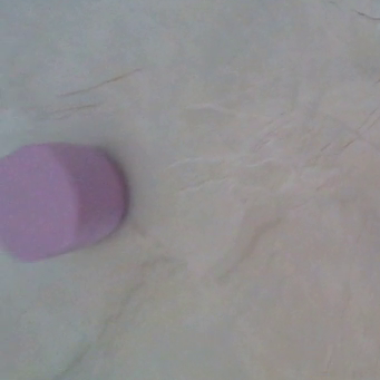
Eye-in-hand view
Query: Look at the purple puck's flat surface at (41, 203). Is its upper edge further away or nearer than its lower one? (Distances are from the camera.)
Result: Nearer.
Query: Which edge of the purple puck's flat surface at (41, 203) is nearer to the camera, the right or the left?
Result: The right edge.
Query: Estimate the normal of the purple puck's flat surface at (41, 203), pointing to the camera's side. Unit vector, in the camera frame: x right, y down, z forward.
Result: x=-0.67, y=0.14, z=-0.73
